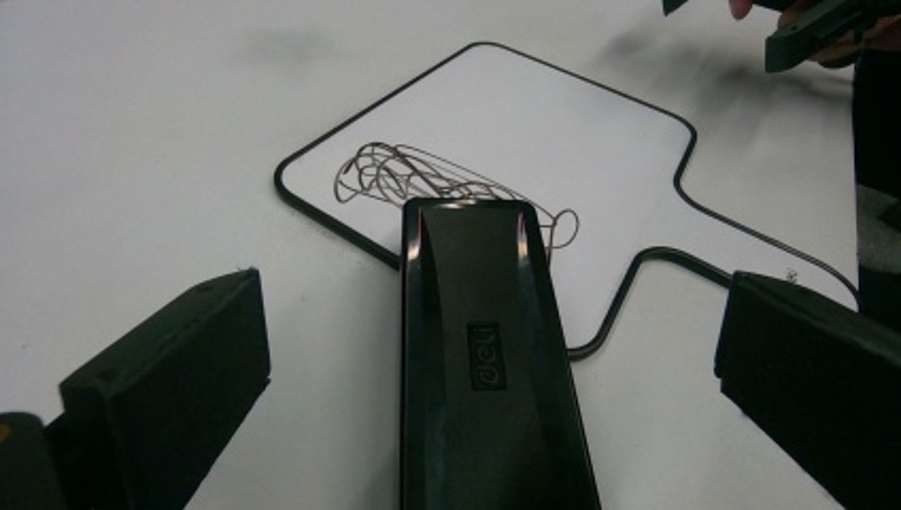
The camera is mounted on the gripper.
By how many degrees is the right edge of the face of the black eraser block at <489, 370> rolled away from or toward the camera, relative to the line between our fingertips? away by 7 deg
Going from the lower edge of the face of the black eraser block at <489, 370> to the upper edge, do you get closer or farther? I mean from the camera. farther
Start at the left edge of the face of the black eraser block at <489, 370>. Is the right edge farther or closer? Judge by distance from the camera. farther
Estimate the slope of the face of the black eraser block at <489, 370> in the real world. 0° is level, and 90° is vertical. 2 deg
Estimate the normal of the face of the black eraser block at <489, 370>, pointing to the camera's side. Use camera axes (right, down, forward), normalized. x=0.12, y=-0.62, z=-0.77
